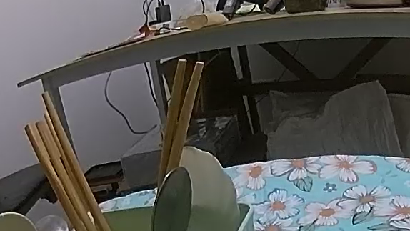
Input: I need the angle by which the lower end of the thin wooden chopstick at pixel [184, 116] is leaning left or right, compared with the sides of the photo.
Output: left by 15°
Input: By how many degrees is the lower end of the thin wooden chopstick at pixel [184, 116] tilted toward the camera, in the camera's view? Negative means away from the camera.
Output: -13
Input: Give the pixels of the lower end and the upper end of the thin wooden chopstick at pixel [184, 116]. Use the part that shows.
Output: [171, 173] and [200, 61]
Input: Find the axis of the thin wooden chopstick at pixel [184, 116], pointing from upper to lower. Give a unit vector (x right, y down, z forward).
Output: (-0.23, 0.95, 0.20)
